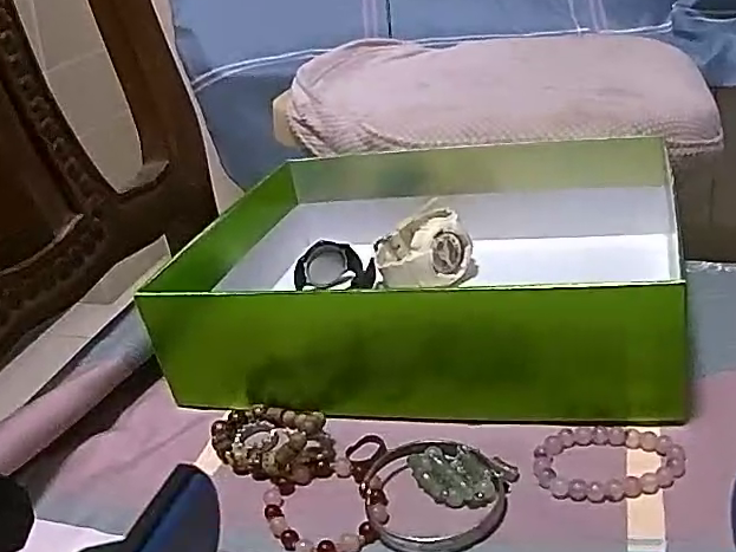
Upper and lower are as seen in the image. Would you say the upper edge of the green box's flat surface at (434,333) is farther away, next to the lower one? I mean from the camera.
no
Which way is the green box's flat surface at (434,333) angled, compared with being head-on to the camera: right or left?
left
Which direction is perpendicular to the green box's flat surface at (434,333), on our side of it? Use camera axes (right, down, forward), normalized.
[-0.31, 0.47, -0.82]
